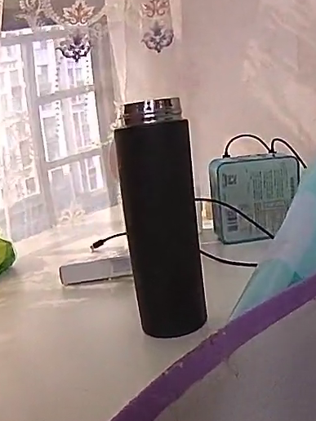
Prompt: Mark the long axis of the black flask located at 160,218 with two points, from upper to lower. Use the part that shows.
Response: 147,100 and 178,336

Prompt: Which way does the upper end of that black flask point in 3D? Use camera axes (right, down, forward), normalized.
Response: x=-0.14, y=-0.97, z=-0.18

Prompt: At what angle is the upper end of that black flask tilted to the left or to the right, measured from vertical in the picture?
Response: 7 degrees to the left

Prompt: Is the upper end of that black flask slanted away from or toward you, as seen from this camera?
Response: toward me

